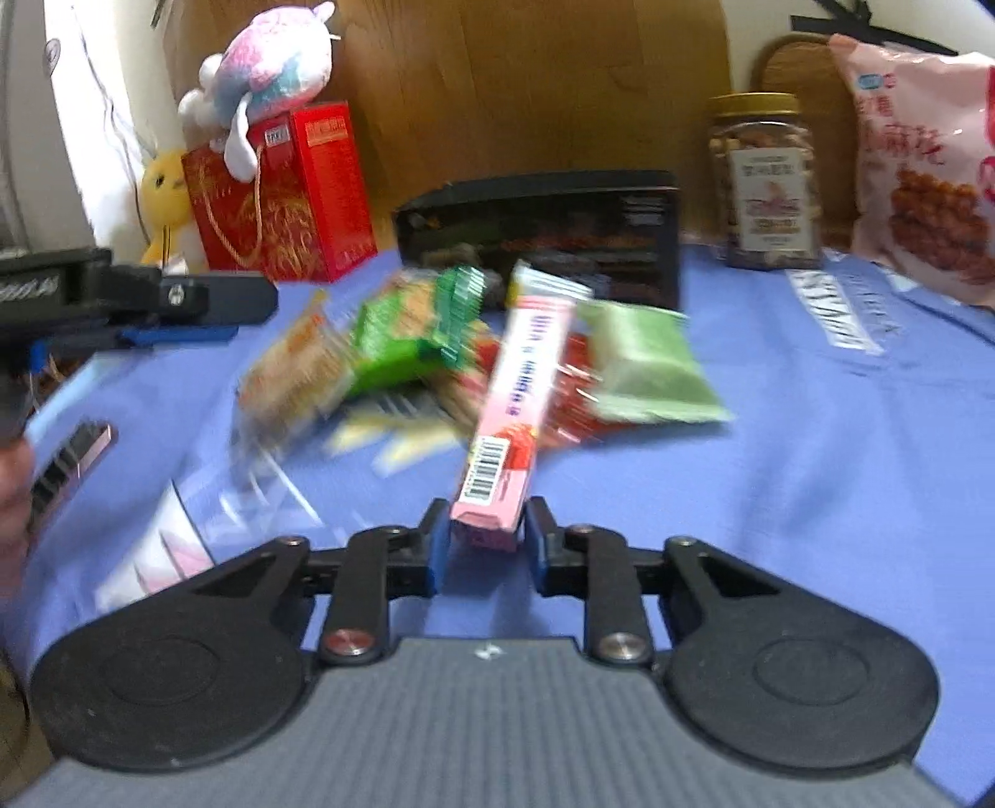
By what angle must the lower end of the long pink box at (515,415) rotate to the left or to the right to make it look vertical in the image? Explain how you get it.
Ends: lower (482,546); upper (546,285)
Result: Turn it 14° right.
